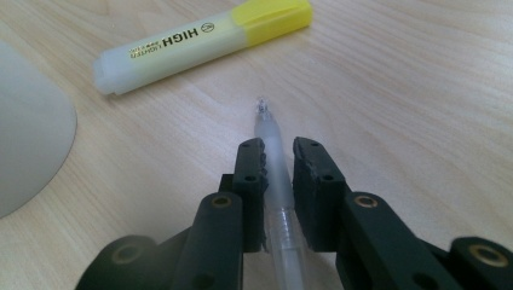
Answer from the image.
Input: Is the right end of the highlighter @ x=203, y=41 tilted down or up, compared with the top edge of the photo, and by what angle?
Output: 17 degrees up
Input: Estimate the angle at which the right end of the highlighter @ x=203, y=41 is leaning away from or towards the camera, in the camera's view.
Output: 2 degrees away
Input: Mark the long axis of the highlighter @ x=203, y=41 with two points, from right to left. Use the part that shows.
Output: x=310, y=8 and x=91, y=77
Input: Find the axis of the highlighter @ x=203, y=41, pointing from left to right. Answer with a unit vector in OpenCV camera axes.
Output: [0.94, -0.34, 0.10]
